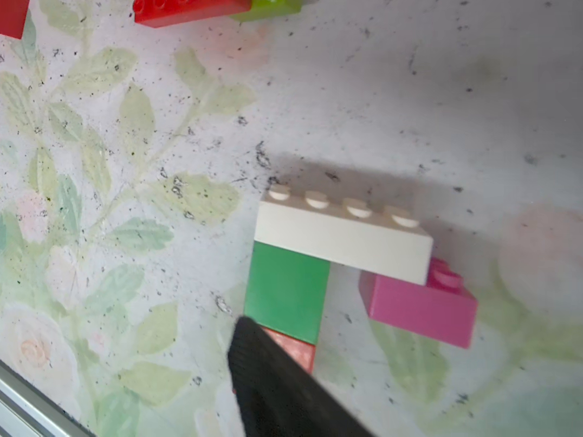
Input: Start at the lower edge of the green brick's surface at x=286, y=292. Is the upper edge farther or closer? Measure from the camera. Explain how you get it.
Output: Normal (right, down, forward): (-0.05, 0.22, -0.97)
Result: Closer.
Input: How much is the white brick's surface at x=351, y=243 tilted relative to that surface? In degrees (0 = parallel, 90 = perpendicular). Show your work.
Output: Normal (right, down, forward): (-0.03, 0.24, -0.97)
Other normal: (-0.05, 0.22, -0.97)
Result: 1 degree.
